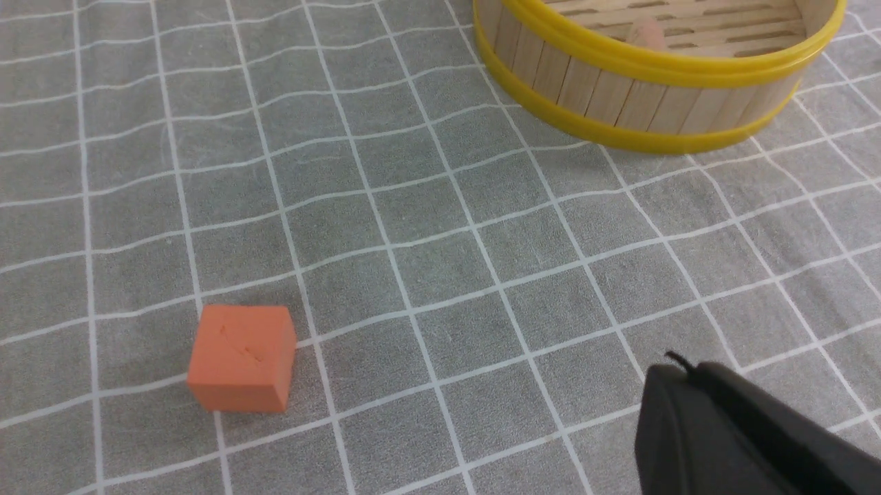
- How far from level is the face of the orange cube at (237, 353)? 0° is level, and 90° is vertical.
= 1 degree
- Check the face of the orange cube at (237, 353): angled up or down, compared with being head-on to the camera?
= up
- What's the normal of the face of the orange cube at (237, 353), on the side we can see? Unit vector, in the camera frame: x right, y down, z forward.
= (0.08, -0.55, -0.83)
